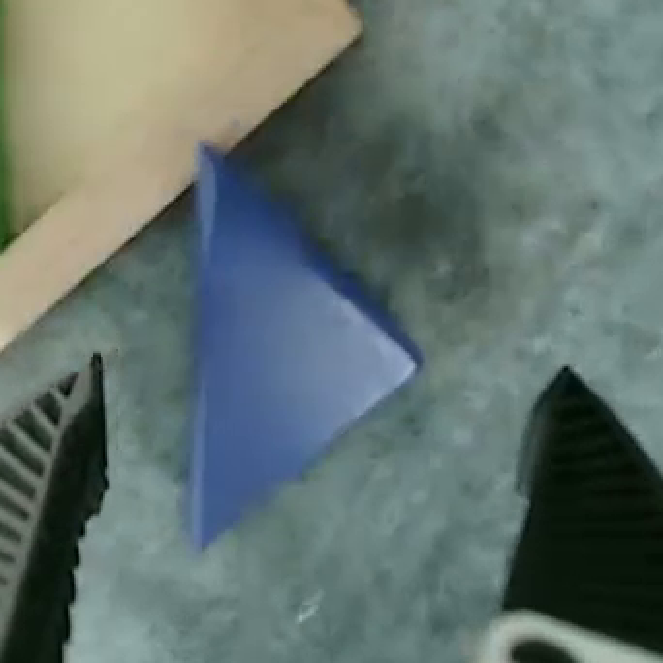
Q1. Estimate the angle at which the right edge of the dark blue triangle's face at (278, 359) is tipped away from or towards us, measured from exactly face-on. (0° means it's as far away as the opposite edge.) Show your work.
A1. Normal (right, down, forward): [0.08, 0.39, -0.92]
Result: Away by 2 deg

